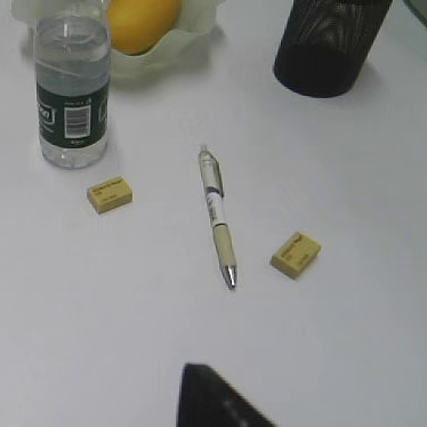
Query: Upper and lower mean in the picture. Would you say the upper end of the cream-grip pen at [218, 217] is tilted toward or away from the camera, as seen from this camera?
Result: away
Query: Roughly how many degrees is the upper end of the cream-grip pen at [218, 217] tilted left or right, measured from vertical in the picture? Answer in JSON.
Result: {"direction": "left", "degrees": 10}
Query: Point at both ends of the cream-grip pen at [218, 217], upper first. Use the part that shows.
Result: [205, 144] and [231, 289]
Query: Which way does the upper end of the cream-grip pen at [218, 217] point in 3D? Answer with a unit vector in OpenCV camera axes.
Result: [-0.14, -0.75, 0.65]
